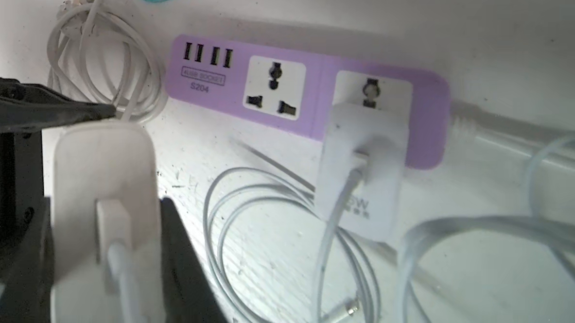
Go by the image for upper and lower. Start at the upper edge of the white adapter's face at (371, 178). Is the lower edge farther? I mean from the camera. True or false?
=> True
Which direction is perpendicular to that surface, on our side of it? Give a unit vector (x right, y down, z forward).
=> x=-0.22, y=0.12, z=-0.97
